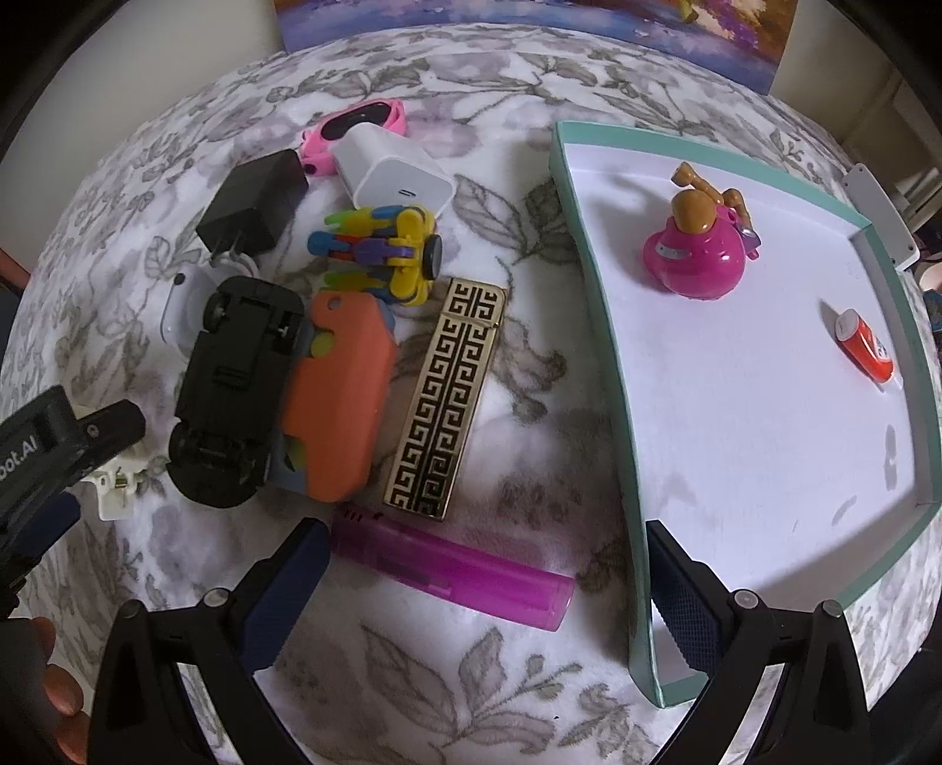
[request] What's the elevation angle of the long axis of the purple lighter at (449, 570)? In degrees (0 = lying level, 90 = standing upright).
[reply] 3 deg
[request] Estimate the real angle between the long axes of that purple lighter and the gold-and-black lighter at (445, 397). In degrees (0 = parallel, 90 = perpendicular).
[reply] 86 deg
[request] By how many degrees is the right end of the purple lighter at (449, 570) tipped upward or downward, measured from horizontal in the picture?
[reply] 21 deg down
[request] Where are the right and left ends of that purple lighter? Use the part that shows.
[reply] (569, 608) and (333, 520)
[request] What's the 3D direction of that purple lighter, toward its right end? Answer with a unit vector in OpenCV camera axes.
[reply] x=0.94, y=0.29, z=-0.19
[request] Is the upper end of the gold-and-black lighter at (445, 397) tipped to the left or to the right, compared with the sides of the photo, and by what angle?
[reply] 17 deg right
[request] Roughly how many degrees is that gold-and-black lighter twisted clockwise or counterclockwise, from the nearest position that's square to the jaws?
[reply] 17 deg CW
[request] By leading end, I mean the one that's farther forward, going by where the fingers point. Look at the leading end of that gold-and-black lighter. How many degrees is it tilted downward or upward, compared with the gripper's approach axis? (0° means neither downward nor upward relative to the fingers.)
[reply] 64 deg up
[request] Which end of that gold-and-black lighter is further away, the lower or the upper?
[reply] upper
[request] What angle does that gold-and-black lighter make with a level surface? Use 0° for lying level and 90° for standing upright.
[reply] 0 deg
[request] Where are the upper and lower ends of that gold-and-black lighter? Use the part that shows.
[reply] (482, 281) and (412, 513)
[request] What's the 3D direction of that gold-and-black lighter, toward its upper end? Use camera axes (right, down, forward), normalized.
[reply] x=0.27, y=-0.93, z=0.26
